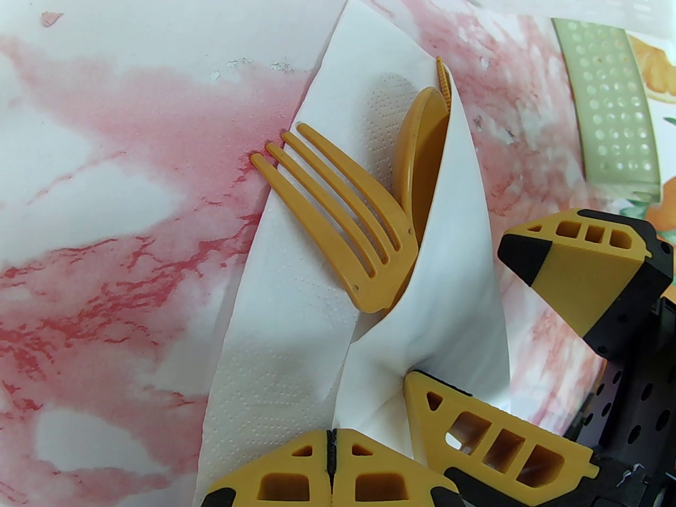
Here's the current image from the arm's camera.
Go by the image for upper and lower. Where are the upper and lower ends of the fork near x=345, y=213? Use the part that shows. x=282, y=133 and x=407, y=296
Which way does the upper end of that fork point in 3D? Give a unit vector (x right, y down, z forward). x=-0.61, y=-0.78, z=-0.15
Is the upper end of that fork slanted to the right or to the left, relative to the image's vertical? to the left
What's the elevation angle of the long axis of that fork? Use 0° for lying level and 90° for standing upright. 17°
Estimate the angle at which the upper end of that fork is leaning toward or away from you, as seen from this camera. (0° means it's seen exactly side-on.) toward me by 5°
